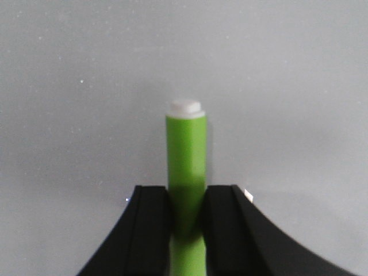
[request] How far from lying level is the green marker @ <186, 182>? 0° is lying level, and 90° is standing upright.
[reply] 5 degrees
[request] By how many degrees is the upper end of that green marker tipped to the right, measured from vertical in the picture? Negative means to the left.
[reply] -1
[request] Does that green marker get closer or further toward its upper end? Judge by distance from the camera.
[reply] closer
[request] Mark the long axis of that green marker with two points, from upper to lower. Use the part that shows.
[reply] <184, 100> and <188, 275>
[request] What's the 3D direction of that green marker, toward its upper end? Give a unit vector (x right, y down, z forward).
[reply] x=-0.02, y=-0.94, z=-0.33
